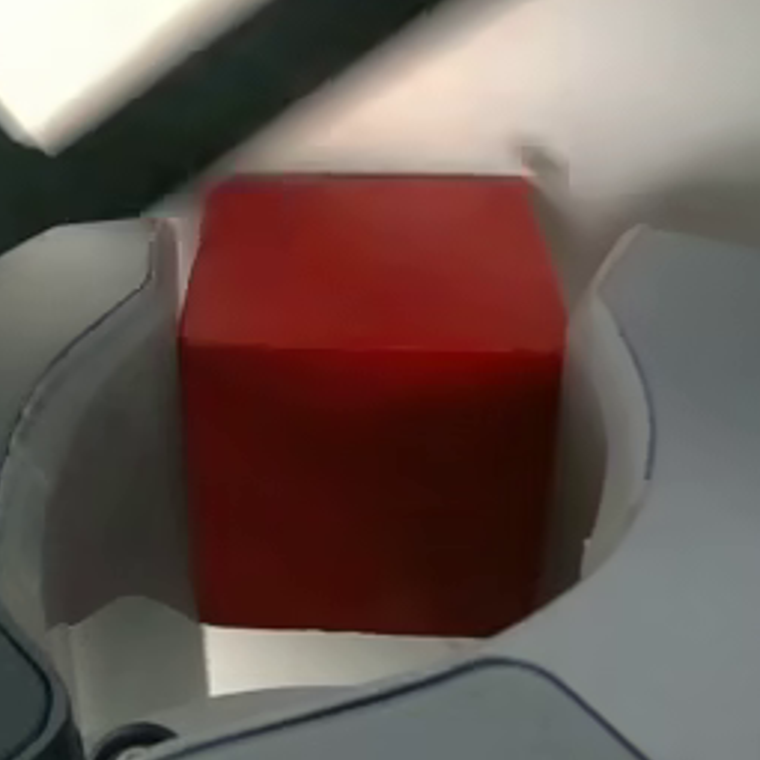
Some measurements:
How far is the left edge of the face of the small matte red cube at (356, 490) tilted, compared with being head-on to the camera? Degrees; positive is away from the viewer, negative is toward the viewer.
0
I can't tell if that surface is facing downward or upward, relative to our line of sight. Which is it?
Downward
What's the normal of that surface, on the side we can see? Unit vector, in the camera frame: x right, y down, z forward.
[0.02, 0.51, -0.86]
